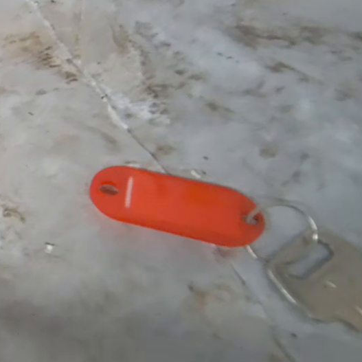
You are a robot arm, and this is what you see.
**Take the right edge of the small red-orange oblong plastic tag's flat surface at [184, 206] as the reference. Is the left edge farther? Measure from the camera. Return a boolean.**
false

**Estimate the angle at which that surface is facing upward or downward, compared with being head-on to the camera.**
upward by 32°

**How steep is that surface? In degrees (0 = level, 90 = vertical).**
10°

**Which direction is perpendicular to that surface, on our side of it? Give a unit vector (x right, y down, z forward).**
(0.24, -0.55, -0.80)

